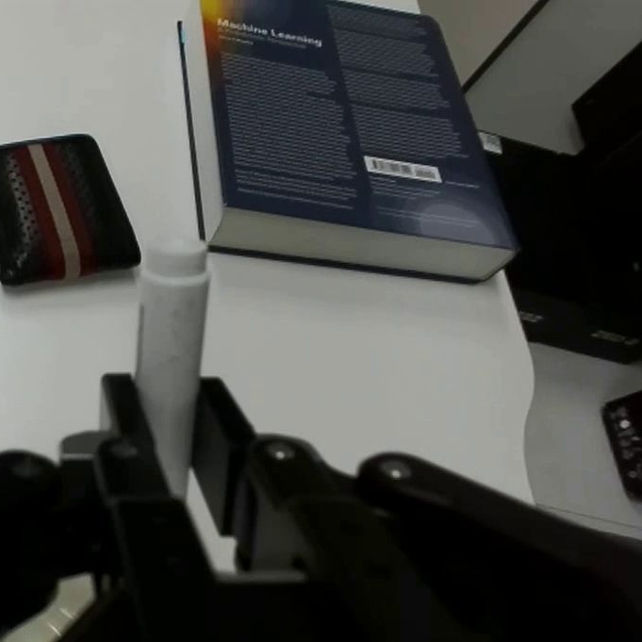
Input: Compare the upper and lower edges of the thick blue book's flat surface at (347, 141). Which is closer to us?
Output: the lower edge
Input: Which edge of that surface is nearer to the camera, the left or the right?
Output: the left edge
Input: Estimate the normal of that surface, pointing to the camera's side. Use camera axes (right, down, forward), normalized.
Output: (0.48, -0.50, -0.72)
